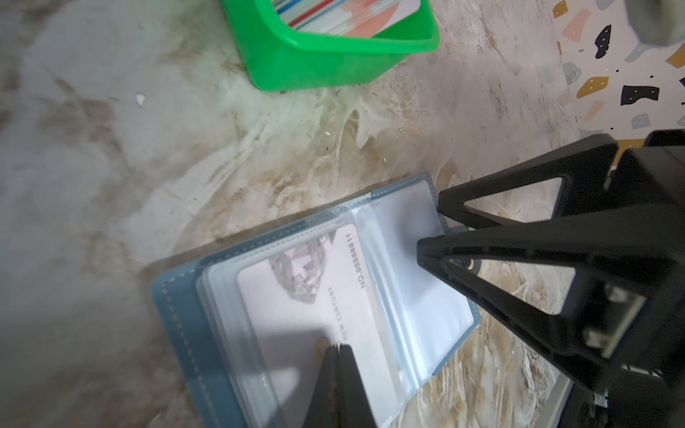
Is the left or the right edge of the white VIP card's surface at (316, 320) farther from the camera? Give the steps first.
Normal (right, down, forward): x=0.57, y=-0.17, z=-0.80
Result: right
